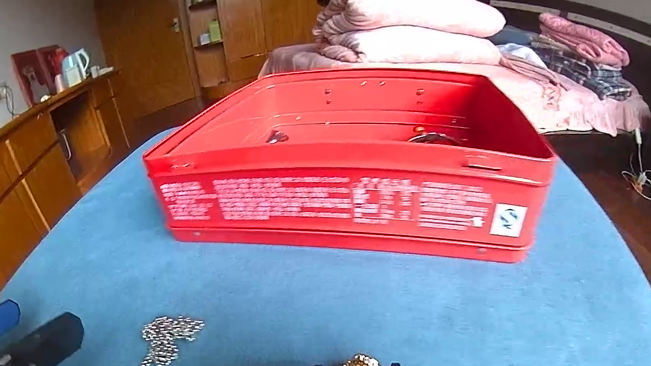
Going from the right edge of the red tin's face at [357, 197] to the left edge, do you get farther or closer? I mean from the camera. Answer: farther
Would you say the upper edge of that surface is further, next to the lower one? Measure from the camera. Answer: nope
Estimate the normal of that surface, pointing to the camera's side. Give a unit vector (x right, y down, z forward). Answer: (-0.24, 0.48, -0.85)
